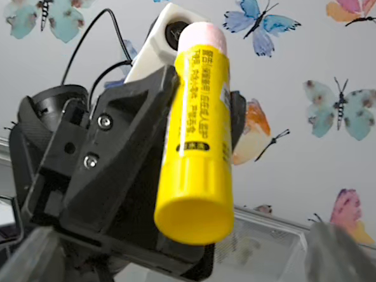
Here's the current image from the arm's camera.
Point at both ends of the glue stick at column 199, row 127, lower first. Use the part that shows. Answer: column 196, row 245 and column 201, row 22
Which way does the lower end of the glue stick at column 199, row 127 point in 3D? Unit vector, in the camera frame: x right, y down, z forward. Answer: (-0.04, 0.77, -0.63)
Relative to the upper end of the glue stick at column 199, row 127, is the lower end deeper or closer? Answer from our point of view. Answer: closer
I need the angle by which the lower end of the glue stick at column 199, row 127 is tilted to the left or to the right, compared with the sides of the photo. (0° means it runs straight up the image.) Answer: 1° left
